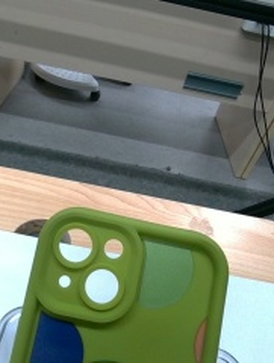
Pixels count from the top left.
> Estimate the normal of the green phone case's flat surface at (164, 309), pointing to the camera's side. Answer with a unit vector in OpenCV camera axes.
x=0.14, y=-0.19, z=-0.97
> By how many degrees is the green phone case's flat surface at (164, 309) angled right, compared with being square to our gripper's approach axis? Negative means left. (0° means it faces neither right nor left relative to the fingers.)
3
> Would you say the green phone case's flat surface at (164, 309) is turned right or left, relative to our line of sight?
Right
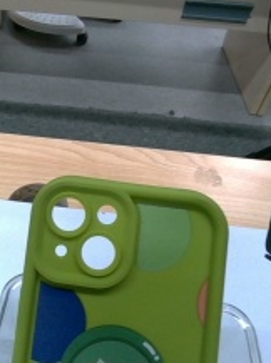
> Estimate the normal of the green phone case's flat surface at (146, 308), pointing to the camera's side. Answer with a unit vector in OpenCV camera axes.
x=0.12, y=-0.06, z=-0.99
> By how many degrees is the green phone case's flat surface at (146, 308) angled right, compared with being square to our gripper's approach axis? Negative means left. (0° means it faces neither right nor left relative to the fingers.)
-4
